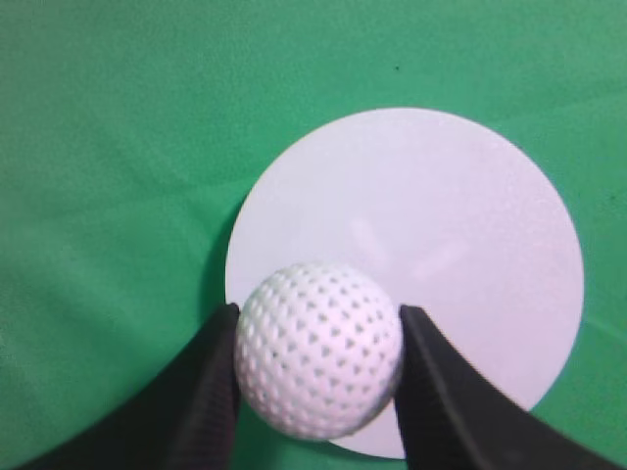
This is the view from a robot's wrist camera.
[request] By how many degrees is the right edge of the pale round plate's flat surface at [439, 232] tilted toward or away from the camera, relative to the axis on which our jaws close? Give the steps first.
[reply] Normal (right, down, forward): (-0.15, 0.09, -0.98)
Line between the fingertips: (1.00, 0.01, 0.00)
Result: Toward by 8°.
